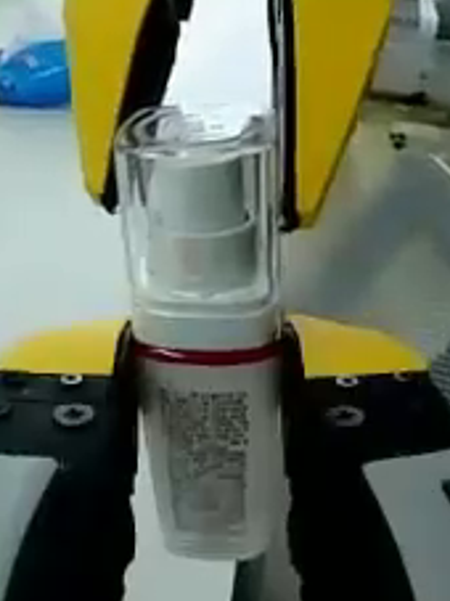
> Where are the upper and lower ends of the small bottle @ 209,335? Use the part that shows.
198,105 and 222,560
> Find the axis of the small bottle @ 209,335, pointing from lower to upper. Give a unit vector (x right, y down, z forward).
x=-0.04, y=-0.89, z=-0.45
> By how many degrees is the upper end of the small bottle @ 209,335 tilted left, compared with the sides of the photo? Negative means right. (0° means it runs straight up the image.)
3
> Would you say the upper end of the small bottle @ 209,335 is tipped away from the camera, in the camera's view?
No
